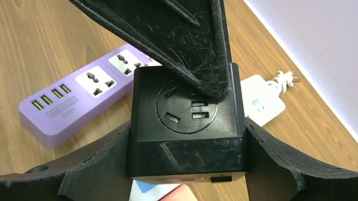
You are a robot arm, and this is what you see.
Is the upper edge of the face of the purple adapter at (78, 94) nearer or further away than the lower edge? Further away
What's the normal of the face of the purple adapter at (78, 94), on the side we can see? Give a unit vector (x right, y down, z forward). x=0.37, y=-0.52, z=-0.77
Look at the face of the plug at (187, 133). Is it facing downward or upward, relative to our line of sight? Up
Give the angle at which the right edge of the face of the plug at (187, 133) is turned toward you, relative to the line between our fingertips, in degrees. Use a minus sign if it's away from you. 1
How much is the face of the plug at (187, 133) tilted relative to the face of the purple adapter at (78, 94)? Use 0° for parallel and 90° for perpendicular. 31 degrees
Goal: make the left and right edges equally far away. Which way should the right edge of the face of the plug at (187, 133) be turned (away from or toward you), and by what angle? Turn it 4 degrees away from me
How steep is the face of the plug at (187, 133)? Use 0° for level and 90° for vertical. 32 degrees
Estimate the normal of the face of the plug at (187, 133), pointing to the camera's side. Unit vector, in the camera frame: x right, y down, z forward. x=-0.10, y=-0.34, z=-0.93
